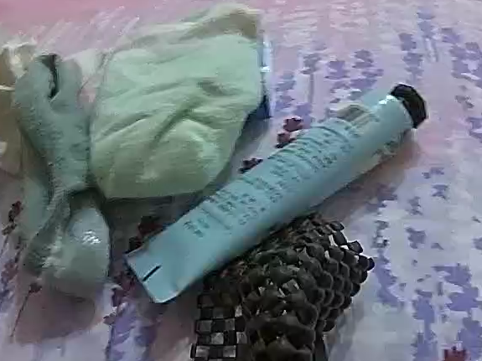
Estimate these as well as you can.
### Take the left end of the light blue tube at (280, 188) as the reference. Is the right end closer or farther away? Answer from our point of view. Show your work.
Ends: right (419, 94); left (142, 285)
Axis, left to right (right, down, forward): (0.80, -0.53, 0.28)
Result: Farther away

